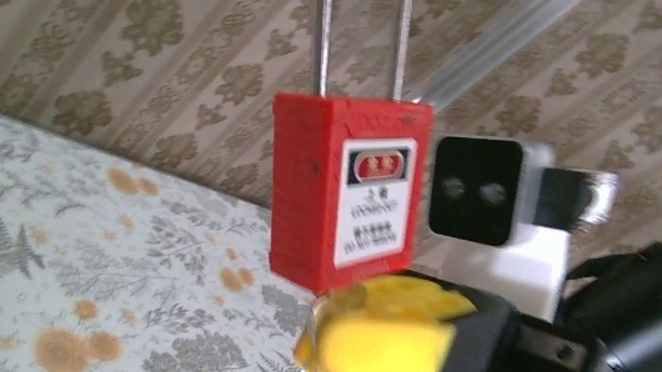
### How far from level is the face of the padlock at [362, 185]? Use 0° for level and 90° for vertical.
55 deg

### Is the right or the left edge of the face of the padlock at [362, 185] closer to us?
Left

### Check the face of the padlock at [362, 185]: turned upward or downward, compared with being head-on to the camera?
Down

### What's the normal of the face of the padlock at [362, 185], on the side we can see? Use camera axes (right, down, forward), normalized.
[0.65, 0.22, -0.72]

